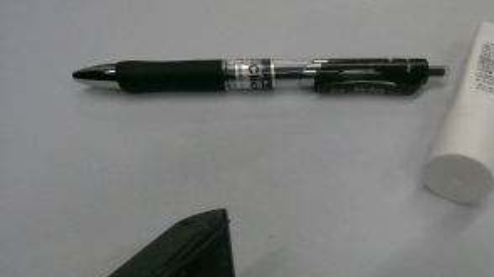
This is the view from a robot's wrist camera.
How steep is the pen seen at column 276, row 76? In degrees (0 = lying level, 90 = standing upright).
1 deg.
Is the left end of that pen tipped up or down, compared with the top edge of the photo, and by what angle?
0 deg.
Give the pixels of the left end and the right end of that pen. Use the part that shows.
column 72, row 75 and column 445, row 77
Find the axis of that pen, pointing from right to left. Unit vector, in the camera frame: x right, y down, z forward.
(-0.99, 0.05, 0.09)
